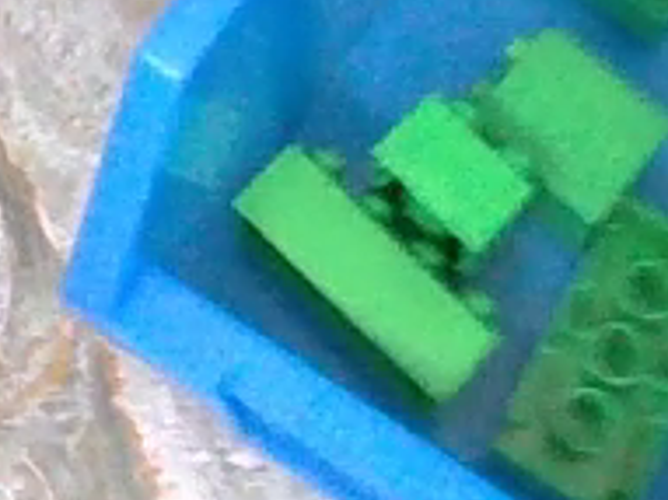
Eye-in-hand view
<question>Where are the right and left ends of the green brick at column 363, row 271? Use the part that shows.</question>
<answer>column 472, row 372 and column 258, row 172</answer>
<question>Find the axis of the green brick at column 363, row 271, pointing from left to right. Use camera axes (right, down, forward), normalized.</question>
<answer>[0.74, 0.66, -0.13]</answer>
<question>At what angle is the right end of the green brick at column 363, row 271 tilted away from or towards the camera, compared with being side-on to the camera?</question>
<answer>towards by 6 degrees</answer>
